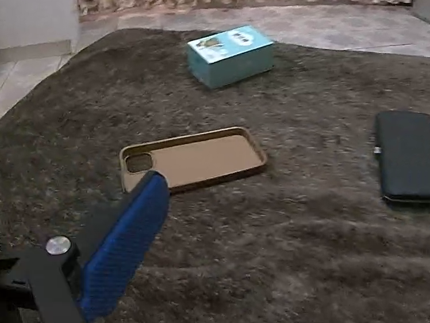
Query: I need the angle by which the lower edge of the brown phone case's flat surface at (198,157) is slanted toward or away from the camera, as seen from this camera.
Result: 50 deg toward the camera
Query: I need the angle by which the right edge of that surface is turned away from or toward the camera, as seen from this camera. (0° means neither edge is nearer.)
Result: 6 deg toward the camera
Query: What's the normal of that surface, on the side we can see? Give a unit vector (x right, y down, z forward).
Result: x=-0.04, y=-0.76, z=-0.65
